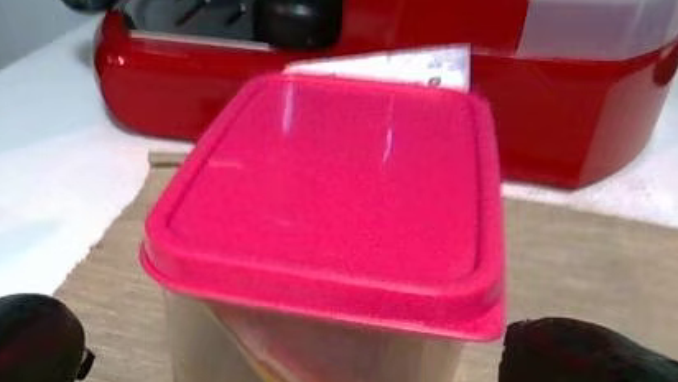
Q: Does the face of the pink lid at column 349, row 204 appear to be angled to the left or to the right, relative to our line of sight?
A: Right
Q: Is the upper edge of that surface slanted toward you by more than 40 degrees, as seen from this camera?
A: Nope
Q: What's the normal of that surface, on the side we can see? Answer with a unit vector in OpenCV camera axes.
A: [0.07, -0.87, -0.48]
